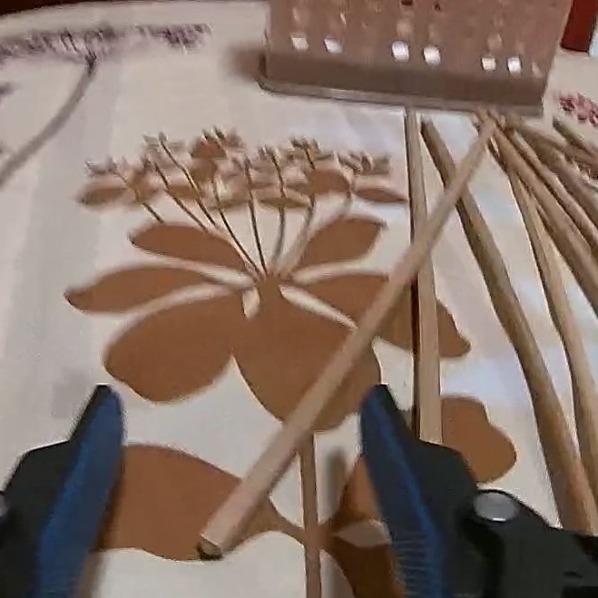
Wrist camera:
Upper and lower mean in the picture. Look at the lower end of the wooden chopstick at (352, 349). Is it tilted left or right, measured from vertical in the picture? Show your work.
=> Ends: lower (200, 553); upper (487, 134)
Result: left
